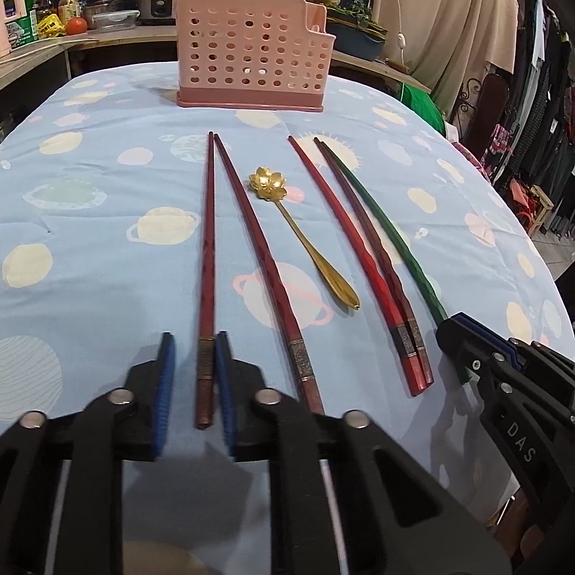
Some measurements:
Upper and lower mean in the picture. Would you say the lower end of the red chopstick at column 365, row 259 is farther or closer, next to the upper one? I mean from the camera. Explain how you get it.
Ends: lower column 420, row 393; upper column 288, row 136
Axis, upper to lower (right, down, forward): x=0.27, y=0.82, z=-0.50
Result: Closer
